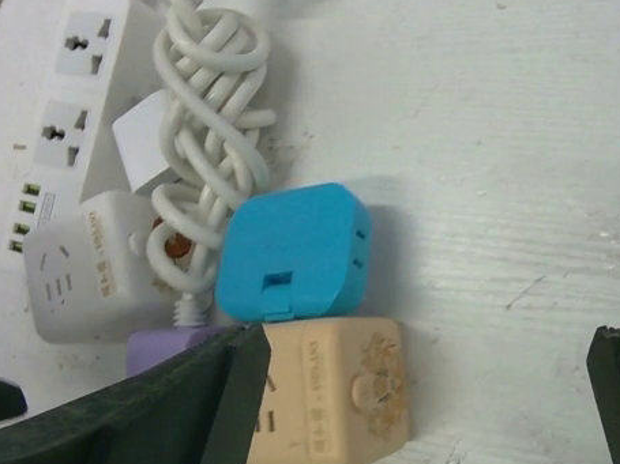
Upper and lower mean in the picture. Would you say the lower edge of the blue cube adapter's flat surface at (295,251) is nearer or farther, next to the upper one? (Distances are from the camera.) nearer
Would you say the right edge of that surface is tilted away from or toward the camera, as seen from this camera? toward the camera
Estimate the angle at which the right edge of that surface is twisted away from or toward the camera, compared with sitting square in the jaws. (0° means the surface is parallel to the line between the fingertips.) 22° toward the camera
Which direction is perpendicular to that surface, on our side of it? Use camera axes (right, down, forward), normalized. [-0.54, -0.40, -0.74]
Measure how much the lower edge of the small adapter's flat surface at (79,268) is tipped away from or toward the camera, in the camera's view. 8° toward the camera
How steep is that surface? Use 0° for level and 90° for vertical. 0°
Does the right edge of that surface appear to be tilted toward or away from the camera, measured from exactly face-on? toward the camera
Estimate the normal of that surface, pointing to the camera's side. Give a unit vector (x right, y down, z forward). [-0.52, -0.15, -0.84]
